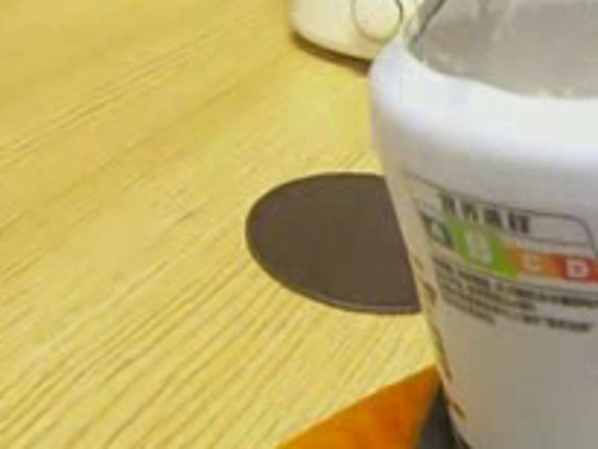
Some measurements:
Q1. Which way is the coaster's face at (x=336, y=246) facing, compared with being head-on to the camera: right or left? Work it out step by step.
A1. Normal (right, down, forward): x=0.10, y=-0.80, z=-0.59
Result: right

